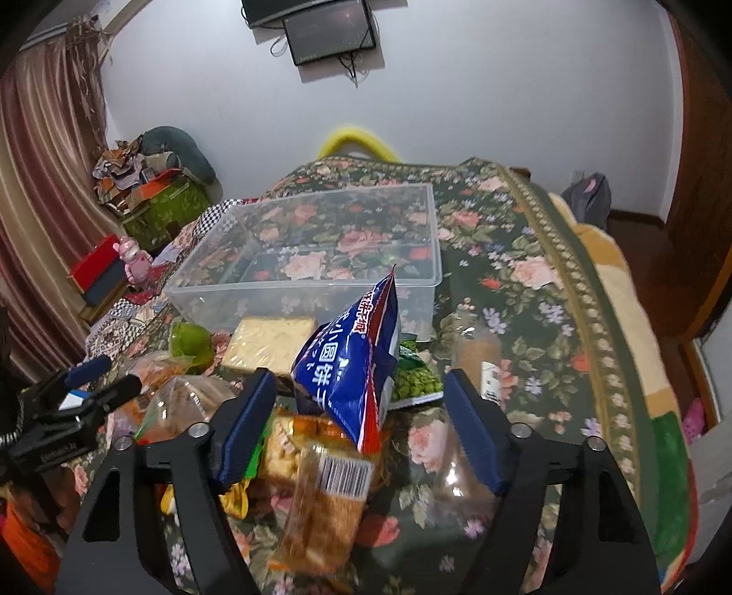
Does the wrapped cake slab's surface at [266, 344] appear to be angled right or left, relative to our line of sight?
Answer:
Left
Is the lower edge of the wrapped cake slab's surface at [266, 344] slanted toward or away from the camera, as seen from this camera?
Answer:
Toward
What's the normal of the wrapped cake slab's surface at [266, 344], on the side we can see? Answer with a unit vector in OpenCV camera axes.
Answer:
x=-0.17, y=-0.73, z=-0.66
